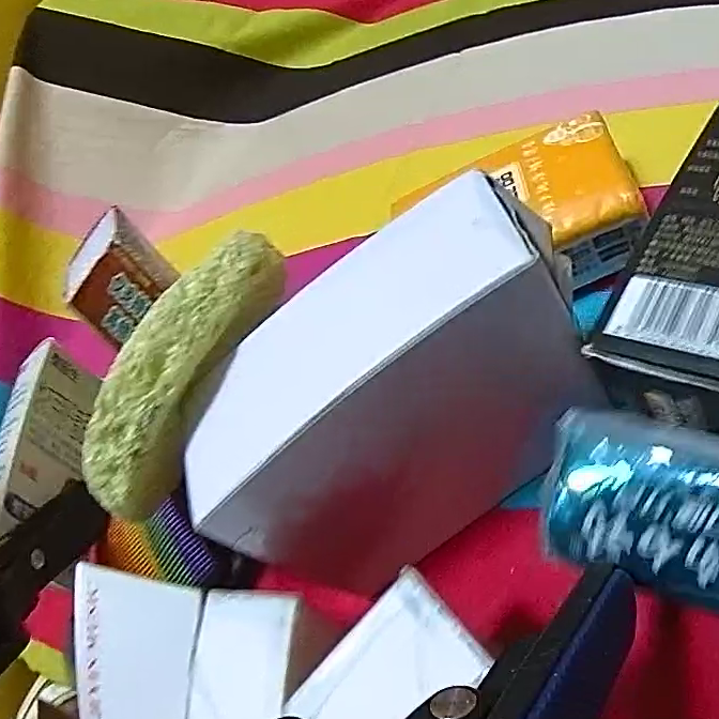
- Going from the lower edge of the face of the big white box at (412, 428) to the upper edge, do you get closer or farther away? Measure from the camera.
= Closer
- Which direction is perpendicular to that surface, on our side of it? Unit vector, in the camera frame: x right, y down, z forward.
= (0.23, 0.65, -0.73)
